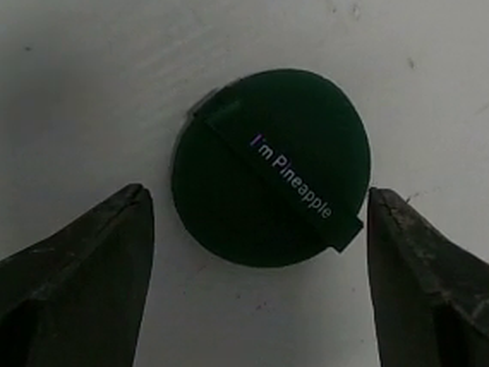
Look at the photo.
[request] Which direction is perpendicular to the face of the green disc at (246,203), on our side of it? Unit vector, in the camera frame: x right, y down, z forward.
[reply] x=0.23, y=0.30, z=-0.93
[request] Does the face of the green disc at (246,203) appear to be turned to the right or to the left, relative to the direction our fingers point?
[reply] To the right
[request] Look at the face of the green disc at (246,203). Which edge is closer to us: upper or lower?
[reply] The upper edge
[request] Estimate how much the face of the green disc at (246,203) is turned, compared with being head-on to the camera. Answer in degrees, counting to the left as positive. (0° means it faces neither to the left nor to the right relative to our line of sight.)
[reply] -15
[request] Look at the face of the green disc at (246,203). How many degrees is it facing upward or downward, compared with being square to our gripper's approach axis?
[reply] 37° upward
